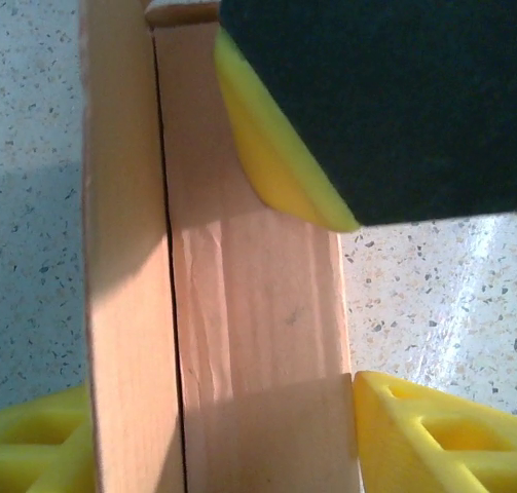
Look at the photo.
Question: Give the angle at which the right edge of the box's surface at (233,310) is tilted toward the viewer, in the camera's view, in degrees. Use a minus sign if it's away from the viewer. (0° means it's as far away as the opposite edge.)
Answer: -2

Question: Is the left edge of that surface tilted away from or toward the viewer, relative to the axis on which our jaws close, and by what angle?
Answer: 5° toward

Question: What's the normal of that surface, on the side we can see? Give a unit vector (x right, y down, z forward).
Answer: (0.09, -0.08, -0.99)

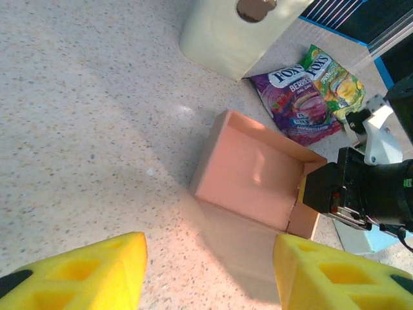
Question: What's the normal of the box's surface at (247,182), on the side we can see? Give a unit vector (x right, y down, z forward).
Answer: (0.29, -0.04, -0.96)

